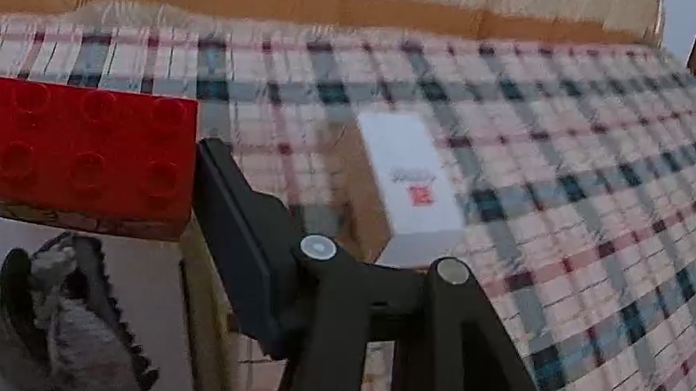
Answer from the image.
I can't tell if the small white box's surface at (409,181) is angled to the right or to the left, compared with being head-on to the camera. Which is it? right
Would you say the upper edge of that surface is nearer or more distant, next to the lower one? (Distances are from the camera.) more distant
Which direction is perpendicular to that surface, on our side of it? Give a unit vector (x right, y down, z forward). x=0.33, y=-0.65, z=-0.68
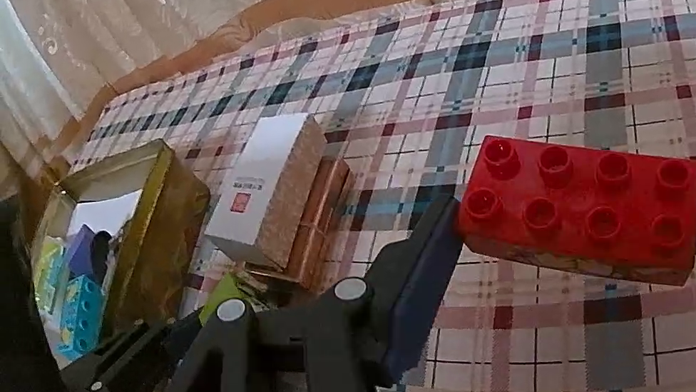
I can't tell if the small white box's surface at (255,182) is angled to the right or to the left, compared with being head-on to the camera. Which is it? left
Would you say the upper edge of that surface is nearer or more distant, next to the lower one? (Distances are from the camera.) more distant
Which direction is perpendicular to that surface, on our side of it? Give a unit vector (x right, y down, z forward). x=-0.49, y=-0.53, z=-0.69
